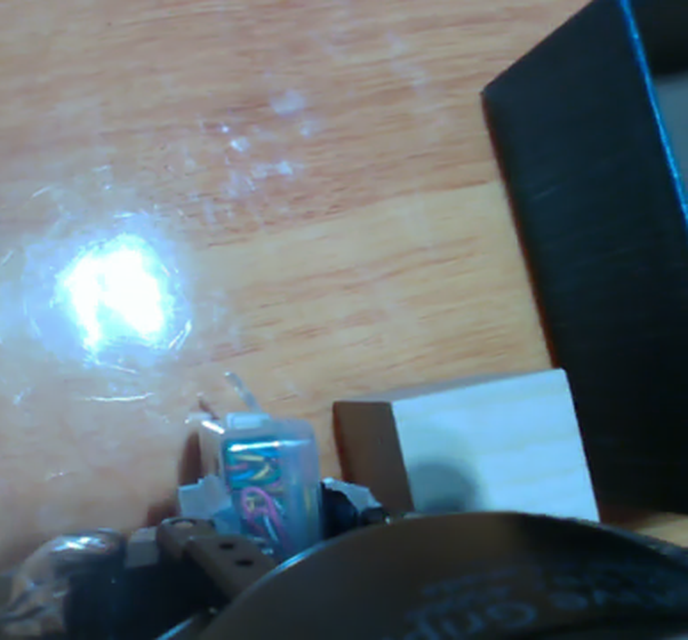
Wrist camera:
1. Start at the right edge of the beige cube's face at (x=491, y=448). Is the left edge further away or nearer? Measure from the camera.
nearer
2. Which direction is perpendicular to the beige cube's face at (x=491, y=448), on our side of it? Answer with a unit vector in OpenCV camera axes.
(0.31, -0.10, -0.95)
